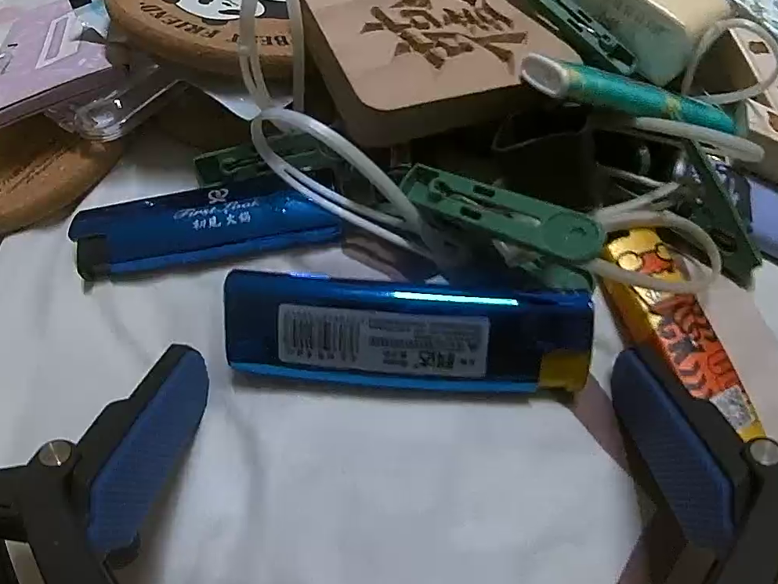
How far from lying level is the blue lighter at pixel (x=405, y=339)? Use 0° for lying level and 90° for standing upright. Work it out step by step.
Ends: right (x=591, y=345); left (x=220, y=320)
Axis, left to right (right, down, forward): x=1.00, y=0.07, z=-0.03
Up: x=-0.01, y=-0.45, z=-0.89
Result: 1 degree
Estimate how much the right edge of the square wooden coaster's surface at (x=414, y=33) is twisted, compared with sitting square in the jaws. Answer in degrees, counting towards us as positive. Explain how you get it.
Normal (right, down, forward): x=0.16, y=-0.34, z=-0.93
Line between the fingertips: x=1.00, y=0.01, z=-0.02
Result: -10
